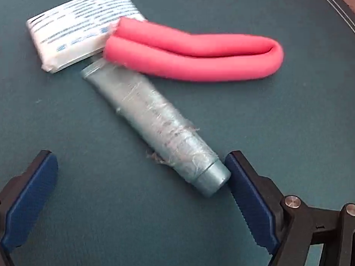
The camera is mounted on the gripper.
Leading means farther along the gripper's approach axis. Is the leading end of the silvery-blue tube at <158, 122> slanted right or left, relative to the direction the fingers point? left
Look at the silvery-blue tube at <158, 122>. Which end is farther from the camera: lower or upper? the upper end
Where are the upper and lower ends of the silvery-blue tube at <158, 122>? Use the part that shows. <95, 57> and <221, 186>
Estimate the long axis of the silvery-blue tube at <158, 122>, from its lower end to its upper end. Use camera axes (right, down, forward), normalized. x=-0.68, y=-0.68, z=0.29
